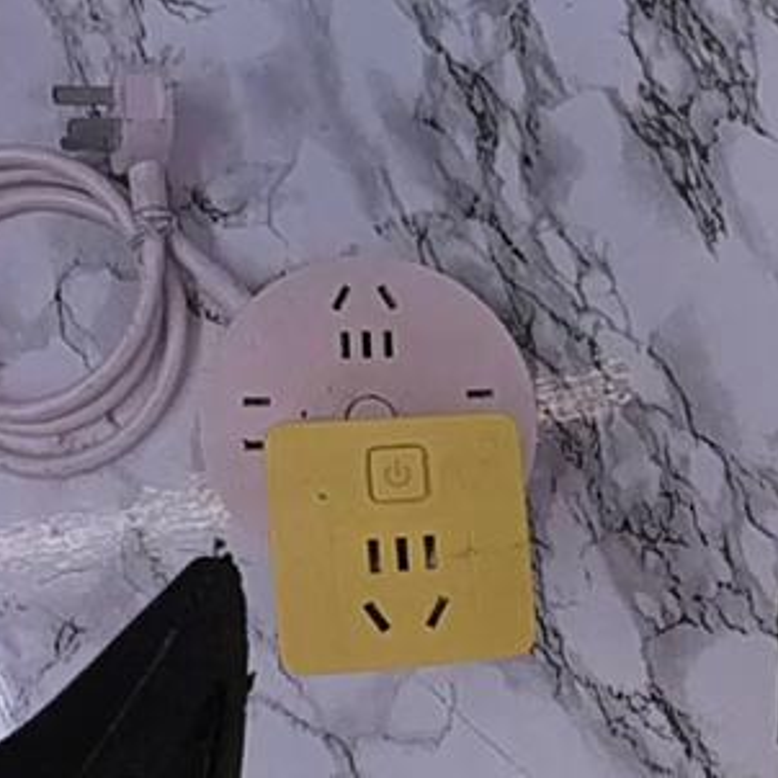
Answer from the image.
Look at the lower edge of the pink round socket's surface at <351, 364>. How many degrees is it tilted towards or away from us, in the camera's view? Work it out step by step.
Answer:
Normal (right, down, forward): x=0.10, y=-0.11, z=-0.99
Result: 8° towards
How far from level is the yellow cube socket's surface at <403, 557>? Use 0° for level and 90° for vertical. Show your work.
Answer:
Normal (right, down, forward): x=0.10, y=-0.07, z=-0.99
Up: x=0.11, y=-0.09, z=-0.99
Result: 1°
